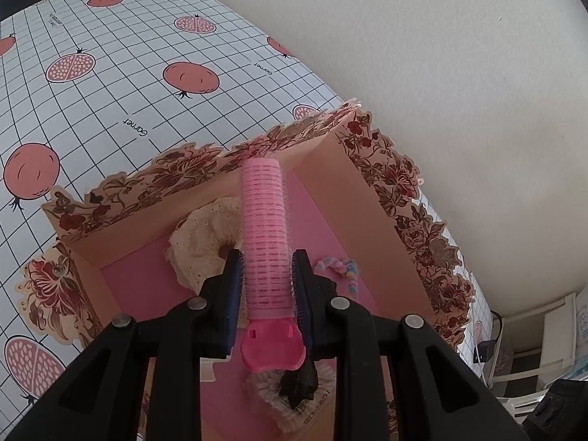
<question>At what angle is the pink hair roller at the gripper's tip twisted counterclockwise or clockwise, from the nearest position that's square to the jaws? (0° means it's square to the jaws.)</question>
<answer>CCW by 5 deg</answer>
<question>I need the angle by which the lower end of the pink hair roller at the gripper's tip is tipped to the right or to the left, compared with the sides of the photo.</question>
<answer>Right by 4 deg</answer>
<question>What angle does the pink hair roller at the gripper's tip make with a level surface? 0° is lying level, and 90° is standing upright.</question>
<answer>0 deg</answer>
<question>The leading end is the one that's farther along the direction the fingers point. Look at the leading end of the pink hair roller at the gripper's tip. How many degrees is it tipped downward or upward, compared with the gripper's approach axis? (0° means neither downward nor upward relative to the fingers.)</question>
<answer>Up by 52 deg</answer>
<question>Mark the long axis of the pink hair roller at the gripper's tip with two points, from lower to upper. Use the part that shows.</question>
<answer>(275, 372) and (259, 157)</answer>
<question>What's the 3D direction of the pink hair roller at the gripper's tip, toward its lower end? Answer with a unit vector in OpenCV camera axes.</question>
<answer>[0.11, 0.96, -0.27]</answer>
